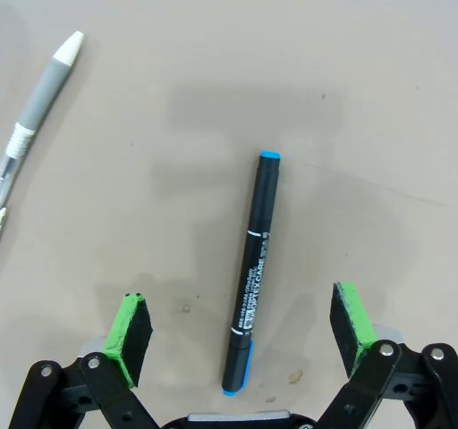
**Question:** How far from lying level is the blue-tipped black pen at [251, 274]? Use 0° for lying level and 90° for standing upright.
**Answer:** 1°

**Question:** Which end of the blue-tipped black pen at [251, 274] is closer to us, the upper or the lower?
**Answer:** upper

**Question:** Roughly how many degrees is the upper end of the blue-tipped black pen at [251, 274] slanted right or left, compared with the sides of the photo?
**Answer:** 9° right

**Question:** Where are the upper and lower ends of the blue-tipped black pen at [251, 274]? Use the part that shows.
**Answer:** [270, 152] and [230, 396]

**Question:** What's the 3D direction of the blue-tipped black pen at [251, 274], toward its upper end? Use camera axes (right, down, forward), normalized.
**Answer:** (0.13, -0.97, -0.21)

